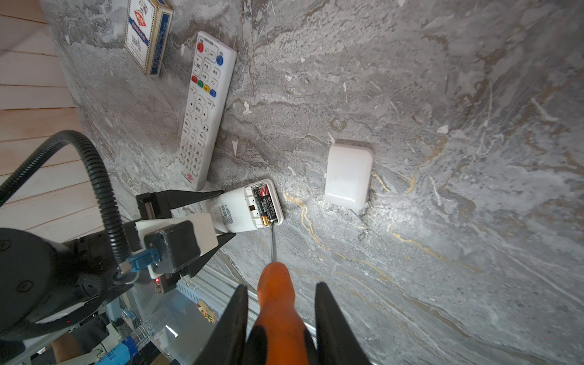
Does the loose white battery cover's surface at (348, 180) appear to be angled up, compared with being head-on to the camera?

No.

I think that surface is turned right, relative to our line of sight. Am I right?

No.

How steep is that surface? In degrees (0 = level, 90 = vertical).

5°.

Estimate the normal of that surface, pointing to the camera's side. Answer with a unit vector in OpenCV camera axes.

x=-0.41, y=0.32, z=-0.86

